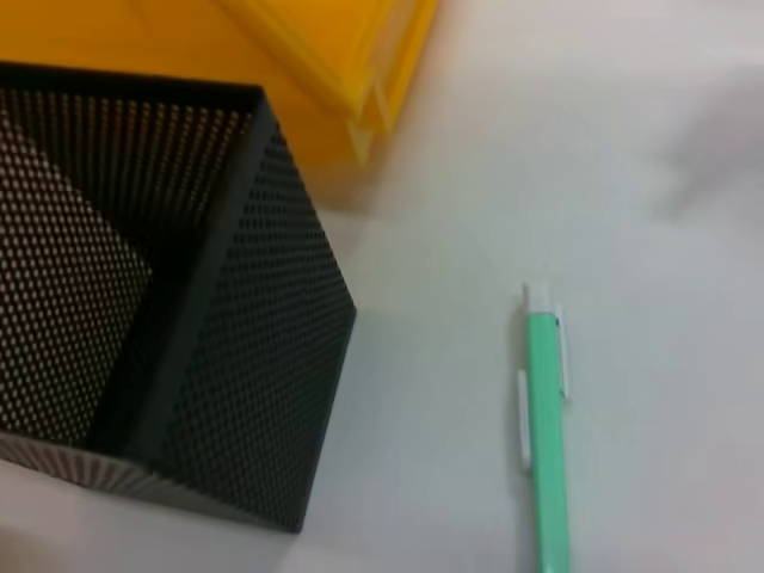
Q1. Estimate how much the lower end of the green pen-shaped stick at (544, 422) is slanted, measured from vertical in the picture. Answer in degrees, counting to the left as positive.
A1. -2

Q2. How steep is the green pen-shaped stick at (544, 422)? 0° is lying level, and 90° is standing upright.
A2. 1°

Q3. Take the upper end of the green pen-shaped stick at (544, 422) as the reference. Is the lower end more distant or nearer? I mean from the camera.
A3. nearer

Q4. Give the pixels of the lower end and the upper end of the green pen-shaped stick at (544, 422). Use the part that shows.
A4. (550, 572) and (540, 283)

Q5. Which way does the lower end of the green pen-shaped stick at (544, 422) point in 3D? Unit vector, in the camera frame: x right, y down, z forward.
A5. [-0.06, 0.91, -0.41]

